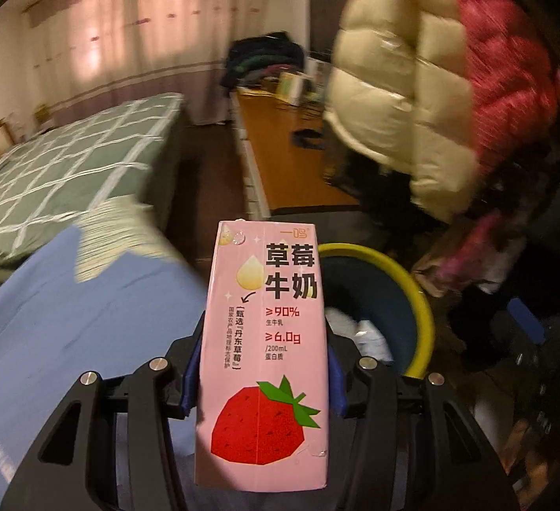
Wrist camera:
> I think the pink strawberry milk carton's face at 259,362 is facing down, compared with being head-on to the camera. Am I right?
No
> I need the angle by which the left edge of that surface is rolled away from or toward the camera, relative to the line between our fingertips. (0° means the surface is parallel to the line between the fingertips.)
Away by 1°
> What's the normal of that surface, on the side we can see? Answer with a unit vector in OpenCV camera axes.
(0.06, -0.59, -0.80)
